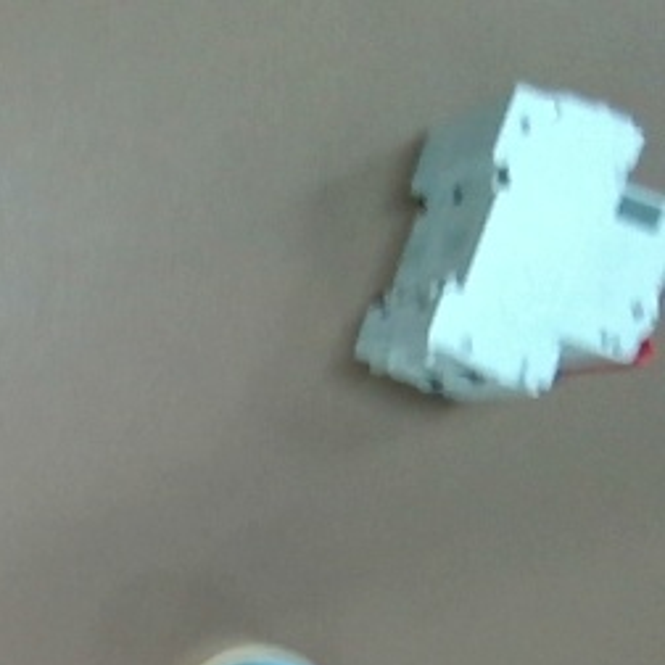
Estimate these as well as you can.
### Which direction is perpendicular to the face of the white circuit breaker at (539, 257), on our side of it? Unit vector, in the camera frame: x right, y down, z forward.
[0.53, -0.08, -0.84]

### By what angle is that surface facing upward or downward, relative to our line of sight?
9 degrees up.

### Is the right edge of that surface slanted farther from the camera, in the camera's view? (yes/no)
Yes.

